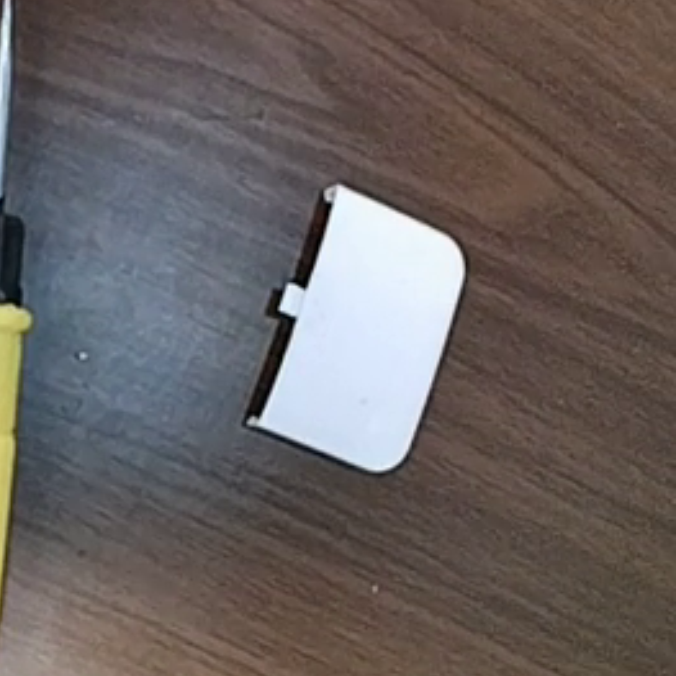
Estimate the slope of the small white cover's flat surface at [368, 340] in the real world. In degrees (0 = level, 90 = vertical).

0°.

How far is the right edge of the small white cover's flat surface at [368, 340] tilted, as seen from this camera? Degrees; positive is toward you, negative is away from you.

-23

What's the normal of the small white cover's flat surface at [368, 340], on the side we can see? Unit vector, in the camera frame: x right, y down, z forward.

(0.36, -0.01, -0.93)

